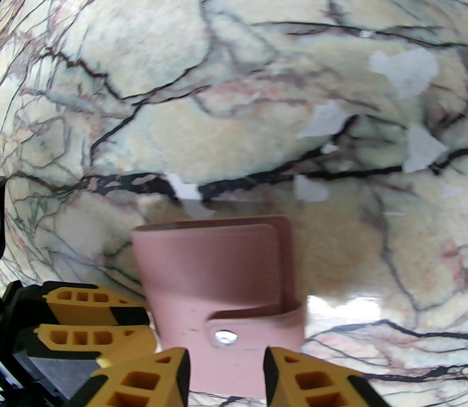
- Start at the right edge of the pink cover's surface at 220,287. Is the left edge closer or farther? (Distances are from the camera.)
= Farther.
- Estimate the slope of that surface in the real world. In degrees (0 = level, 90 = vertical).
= 5 degrees.
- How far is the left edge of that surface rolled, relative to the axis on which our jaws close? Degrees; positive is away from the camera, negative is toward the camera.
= 15
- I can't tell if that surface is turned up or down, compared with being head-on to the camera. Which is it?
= Down.
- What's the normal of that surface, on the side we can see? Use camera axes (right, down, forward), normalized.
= (-0.24, 0.14, -0.96)
